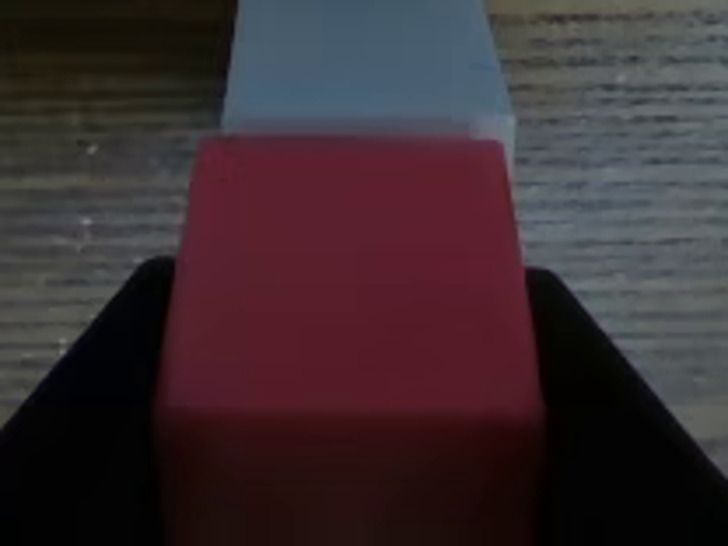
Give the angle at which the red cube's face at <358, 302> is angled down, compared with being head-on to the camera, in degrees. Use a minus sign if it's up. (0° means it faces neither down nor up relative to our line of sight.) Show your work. Normal (right, down, forward): (0.01, -0.63, -0.77)
Result: -38
